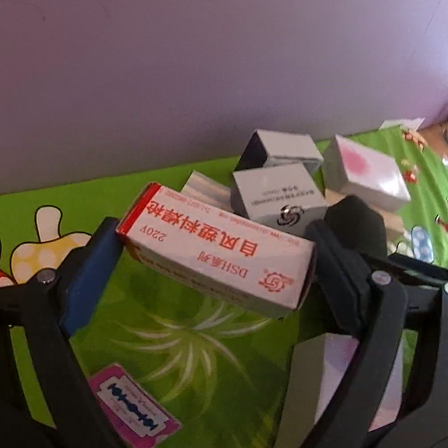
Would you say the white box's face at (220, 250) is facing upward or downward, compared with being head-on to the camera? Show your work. Normal (right, down, forward): [0.05, -0.45, -0.89]
Result: upward
